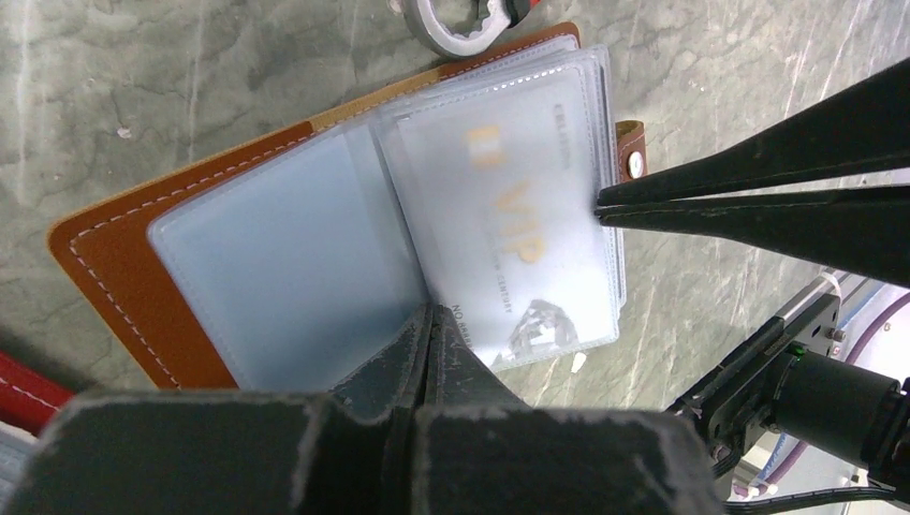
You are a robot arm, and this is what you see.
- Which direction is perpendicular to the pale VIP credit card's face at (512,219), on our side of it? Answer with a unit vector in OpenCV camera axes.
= [0.07, 0.39, -0.92]
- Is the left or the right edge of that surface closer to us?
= Left.
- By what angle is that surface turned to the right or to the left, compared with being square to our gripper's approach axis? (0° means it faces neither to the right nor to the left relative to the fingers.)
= Right by 5 degrees.
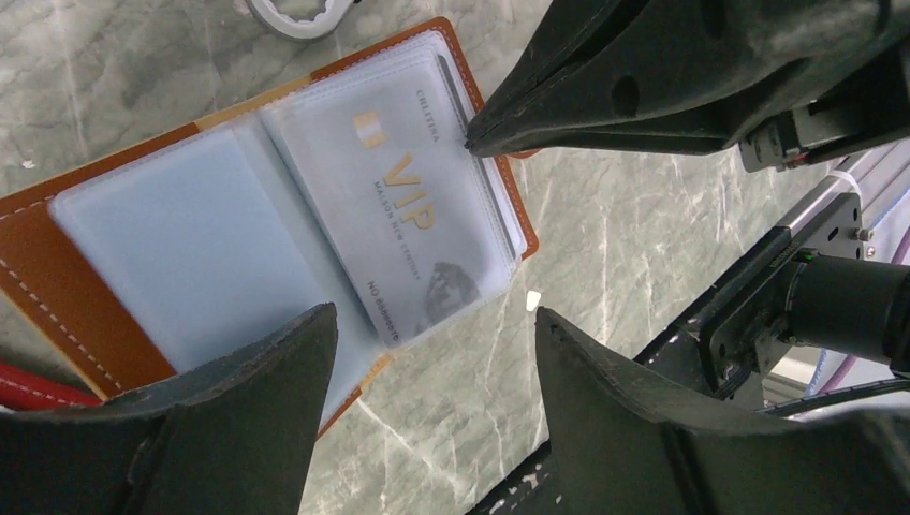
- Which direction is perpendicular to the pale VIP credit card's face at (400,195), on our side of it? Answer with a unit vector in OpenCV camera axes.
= [0.45, 0.16, -0.88]
